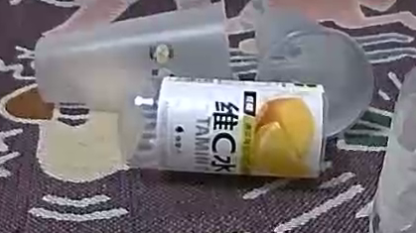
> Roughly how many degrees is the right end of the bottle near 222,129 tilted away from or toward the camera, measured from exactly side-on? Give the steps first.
Ends: right 325,131; left 119,125
Axis, left to right (right, down, forward): [1.00, 0.03, -0.07]
Result: 3 deg toward
